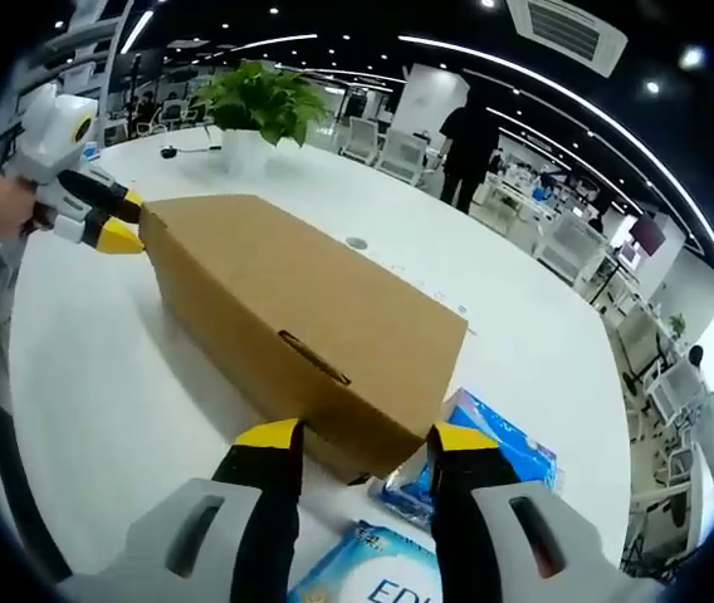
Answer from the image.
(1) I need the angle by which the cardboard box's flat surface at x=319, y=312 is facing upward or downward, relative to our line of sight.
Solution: 55 deg up.
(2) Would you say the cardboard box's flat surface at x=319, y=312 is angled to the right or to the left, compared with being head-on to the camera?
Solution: Right.
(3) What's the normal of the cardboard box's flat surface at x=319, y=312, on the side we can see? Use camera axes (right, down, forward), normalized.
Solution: [0.35, -0.81, -0.47]
